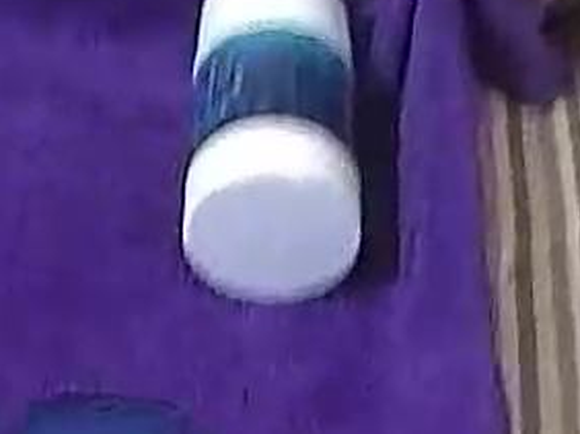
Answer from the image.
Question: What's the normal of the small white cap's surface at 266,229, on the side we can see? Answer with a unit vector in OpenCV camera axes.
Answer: x=-0.03, y=0.65, z=-0.76

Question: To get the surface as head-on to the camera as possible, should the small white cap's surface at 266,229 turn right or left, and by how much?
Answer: turn it right by 3°

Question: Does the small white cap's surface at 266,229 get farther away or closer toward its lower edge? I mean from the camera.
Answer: farther away

